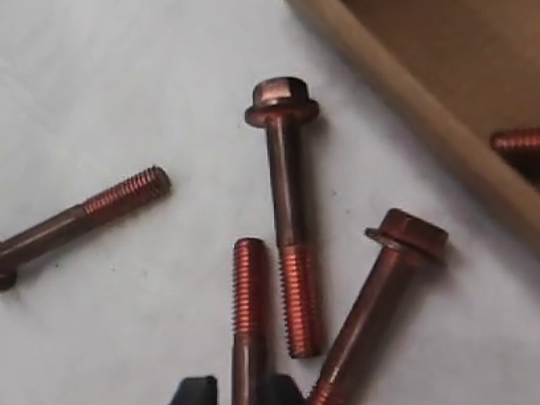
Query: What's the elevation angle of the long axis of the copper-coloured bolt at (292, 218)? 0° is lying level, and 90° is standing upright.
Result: 5°
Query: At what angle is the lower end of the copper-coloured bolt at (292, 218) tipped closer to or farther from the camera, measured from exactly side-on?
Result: 8° closer to the camera
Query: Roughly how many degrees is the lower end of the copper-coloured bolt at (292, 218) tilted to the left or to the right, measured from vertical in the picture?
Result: 6° to the right
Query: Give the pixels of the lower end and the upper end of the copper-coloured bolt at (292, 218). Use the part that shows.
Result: (307, 357) and (277, 77)
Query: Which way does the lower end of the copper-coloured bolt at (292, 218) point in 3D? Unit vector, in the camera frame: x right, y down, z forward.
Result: (0.10, 0.98, -0.16)
